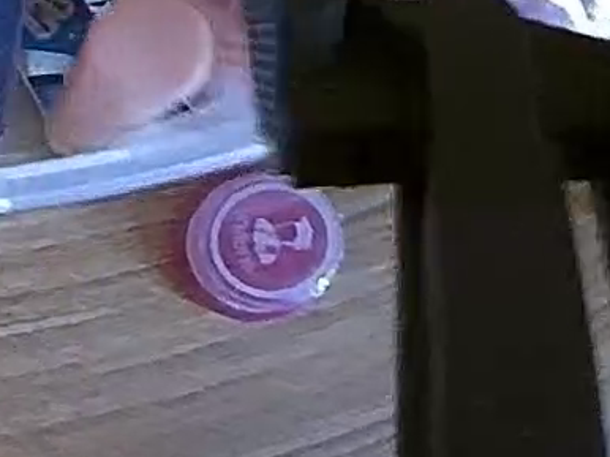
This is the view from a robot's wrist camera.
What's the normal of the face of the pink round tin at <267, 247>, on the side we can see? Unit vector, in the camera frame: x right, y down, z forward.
x=0.30, y=-0.06, z=-0.95
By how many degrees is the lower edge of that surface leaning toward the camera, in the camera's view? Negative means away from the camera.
2
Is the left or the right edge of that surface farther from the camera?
Right.
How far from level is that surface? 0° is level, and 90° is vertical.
2°.
